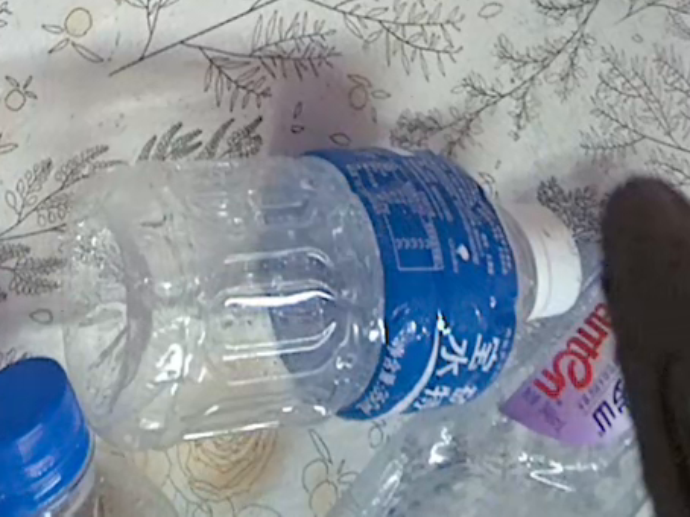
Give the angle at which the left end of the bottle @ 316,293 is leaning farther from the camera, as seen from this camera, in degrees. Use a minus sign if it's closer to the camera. -26
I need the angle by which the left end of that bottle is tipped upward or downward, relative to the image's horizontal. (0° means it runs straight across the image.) 10° down
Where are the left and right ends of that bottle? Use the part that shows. 65,336 and 575,249
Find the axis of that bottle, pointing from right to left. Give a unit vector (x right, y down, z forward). x=-0.88, y=0.16, z=-0.45
